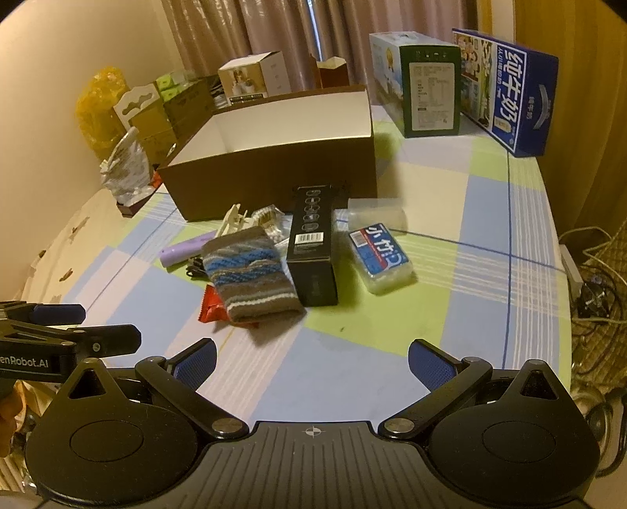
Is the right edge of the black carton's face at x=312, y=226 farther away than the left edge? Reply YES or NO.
NO
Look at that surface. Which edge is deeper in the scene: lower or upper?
The upper edge
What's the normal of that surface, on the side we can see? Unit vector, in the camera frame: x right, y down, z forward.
x=-0.14, y=-0.68, z=-0.72
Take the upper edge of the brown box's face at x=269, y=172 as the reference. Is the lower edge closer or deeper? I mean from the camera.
Deeper
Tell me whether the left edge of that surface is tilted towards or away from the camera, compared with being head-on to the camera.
Away from the camera
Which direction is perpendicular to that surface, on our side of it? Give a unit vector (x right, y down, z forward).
x=-0.12, y=0.75, z=-0.65
